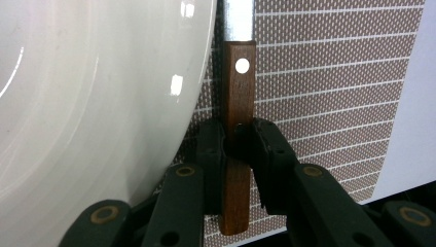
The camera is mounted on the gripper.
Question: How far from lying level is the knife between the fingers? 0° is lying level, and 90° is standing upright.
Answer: 4 deg

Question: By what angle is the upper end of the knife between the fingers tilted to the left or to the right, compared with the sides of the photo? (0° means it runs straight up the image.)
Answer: 1 deg right

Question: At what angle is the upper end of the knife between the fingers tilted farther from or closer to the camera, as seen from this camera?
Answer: 20 deg closer

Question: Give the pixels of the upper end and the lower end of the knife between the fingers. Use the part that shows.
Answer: [240, 0] and [234, 235]

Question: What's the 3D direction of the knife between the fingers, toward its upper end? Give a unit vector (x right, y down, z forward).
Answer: (0.00, -0.96, -0.29)

